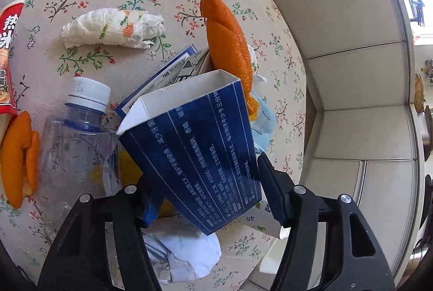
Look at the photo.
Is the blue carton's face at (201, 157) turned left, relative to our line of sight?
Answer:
no
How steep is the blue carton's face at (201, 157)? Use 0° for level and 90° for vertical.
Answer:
22 deg
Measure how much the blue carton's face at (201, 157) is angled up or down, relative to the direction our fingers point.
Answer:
7 deg down
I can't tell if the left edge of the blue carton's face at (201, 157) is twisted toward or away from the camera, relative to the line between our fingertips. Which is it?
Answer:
toward
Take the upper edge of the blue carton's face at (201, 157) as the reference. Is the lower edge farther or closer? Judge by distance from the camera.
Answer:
farther
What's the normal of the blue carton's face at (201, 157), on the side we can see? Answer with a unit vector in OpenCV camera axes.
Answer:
[0.47, 0.48, -0.74]
